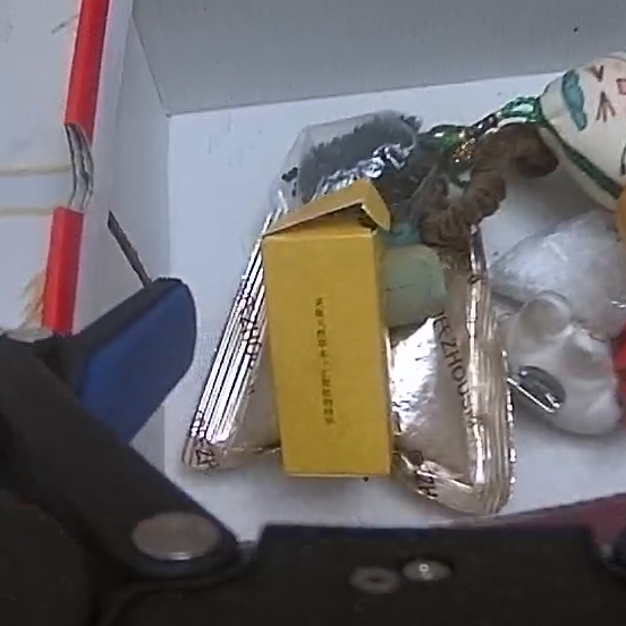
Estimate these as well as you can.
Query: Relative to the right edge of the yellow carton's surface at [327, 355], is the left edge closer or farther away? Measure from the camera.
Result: Farther away
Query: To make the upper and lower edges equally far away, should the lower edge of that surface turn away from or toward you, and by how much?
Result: Turn it toward me by 16 degrees
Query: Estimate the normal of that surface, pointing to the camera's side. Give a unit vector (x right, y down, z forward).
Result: (-0.15, 0.23, -0.96)
